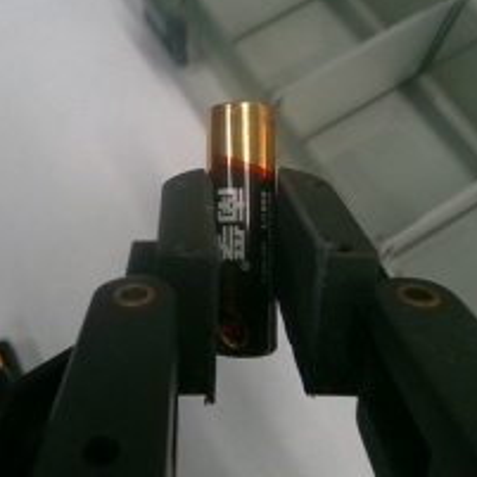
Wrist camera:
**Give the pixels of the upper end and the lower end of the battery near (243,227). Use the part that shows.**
(241,102) and (246,355)

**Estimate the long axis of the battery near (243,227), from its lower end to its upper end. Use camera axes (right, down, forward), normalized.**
(-0.01, -1.00, 0.06)

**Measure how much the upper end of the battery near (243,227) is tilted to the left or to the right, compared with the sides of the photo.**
to the left by 1 degree

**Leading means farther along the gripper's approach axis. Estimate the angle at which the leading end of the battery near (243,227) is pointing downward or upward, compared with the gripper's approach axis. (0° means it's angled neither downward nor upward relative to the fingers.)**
upward by 63 degrees

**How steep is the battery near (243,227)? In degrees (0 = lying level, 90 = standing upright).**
10 degrees

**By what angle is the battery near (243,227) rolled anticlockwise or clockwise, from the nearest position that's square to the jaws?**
anticlockwise by 1 degree

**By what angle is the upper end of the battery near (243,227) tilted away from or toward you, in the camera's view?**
away from me by 5 degrees

